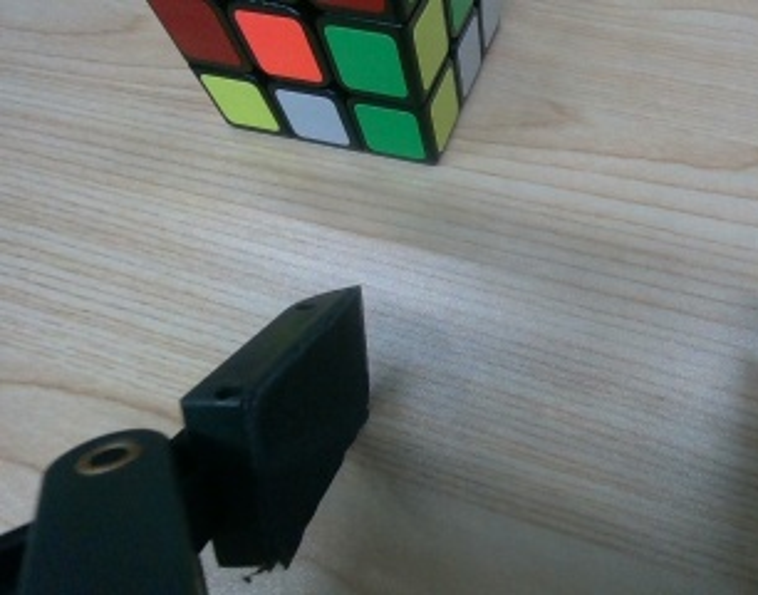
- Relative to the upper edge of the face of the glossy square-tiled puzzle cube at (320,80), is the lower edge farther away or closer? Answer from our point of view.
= farther away
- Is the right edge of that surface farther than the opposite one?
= nope
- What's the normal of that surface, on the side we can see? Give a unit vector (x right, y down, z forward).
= x=-0.35, y=0.86, z=-0.38
